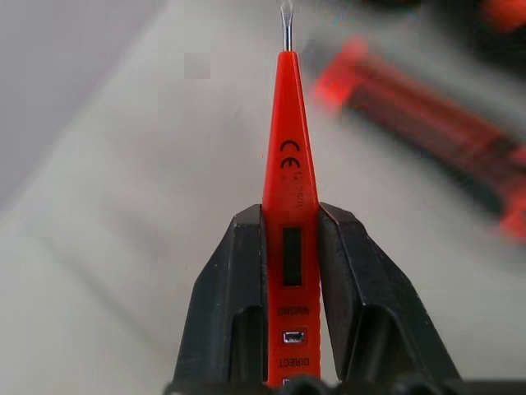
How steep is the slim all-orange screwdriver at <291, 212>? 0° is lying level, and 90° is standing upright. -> 12 degrees
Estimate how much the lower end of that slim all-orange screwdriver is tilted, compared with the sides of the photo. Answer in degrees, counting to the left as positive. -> -2
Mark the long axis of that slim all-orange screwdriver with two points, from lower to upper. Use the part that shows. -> <295, 387> and <286, 45>
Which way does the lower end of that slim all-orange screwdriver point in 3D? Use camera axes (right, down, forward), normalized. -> (0.03, 1.00, -0.01)
